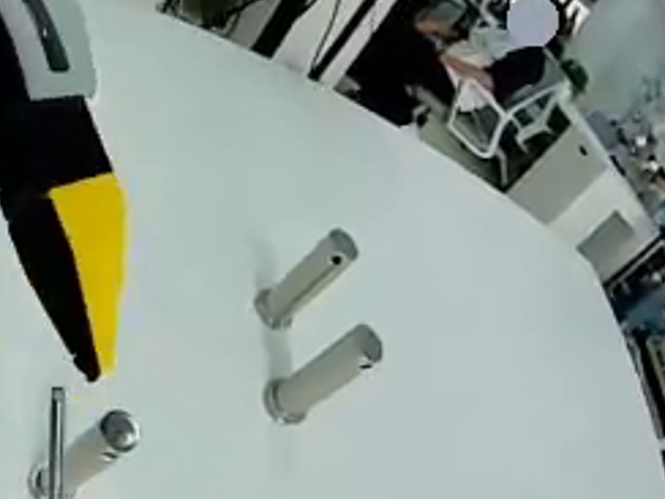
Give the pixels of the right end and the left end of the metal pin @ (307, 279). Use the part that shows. (351, 238) and (262, 318)
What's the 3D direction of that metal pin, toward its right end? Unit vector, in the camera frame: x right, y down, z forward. (0.65, -0.58, -0.49)
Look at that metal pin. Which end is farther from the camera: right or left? the left end
